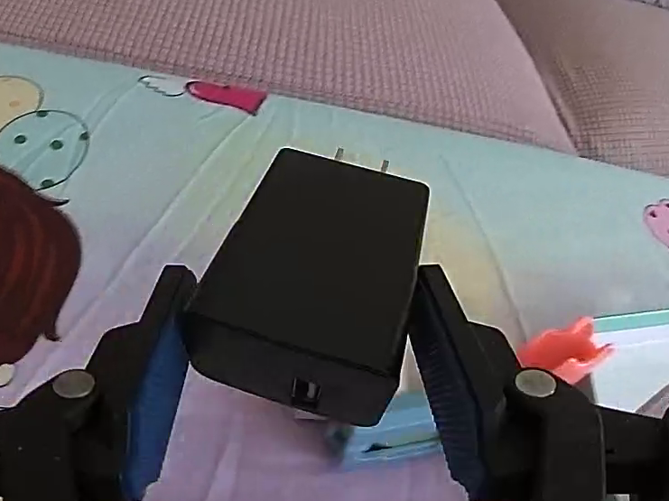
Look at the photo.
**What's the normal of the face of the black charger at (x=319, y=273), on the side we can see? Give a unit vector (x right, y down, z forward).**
(0.20, -0.53, -0.82)

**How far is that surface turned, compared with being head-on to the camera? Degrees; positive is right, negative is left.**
12

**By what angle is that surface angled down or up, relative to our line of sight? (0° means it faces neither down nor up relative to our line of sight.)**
30° up

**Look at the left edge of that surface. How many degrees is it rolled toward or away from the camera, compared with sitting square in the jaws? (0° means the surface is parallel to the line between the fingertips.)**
8° toward

